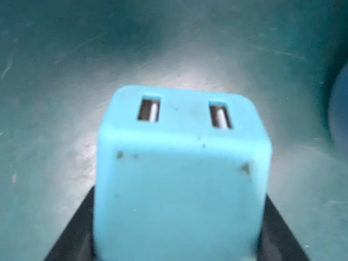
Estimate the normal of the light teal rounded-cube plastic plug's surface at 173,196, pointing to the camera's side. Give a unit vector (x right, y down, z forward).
x=0.04, y=0.39, z=-0.92

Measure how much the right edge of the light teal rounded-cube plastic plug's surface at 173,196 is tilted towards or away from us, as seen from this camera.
3° away from us

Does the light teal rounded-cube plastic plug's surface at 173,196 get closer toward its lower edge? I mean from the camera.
no

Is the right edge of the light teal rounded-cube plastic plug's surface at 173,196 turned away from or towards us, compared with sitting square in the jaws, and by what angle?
3° away from us

